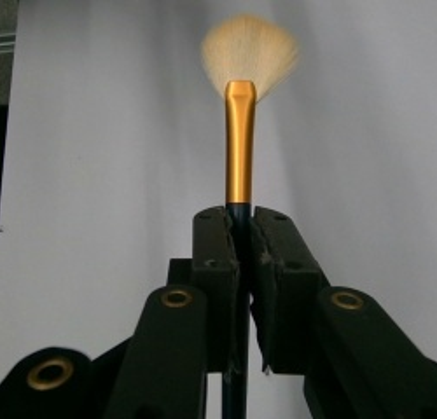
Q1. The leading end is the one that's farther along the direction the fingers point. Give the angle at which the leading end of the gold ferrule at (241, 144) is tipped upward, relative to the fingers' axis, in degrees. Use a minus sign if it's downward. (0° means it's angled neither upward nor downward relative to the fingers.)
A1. 75

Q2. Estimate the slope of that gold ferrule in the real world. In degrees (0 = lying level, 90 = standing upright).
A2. 27 degrees

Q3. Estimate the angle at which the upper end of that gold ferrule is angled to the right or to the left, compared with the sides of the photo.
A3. Right by 1 degree

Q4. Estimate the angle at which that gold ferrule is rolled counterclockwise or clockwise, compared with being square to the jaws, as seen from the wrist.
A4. 0 degrees

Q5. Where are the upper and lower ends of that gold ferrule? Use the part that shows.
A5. (242, 80) and (241, 205)

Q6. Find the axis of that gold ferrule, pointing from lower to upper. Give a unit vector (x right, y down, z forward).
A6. (0.01, -1.00, -0.05)

